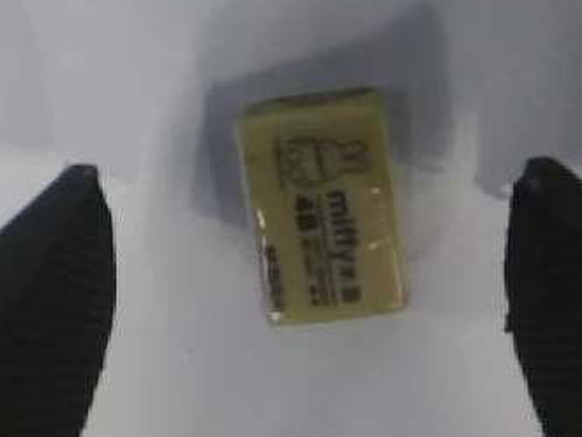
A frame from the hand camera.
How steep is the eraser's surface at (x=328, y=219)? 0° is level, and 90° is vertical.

1 degree

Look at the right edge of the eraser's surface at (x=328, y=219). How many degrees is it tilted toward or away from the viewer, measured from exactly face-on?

2 degrees toward

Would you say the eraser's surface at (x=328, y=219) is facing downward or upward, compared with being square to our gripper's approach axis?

Up

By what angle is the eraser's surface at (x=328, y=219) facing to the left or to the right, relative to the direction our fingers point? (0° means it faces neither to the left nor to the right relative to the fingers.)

4 degrees left

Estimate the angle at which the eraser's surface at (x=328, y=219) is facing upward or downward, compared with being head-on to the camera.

24 degrees down

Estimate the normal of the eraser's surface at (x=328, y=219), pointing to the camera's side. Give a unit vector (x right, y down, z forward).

x=-0.07, y=0.40, z=-0.91

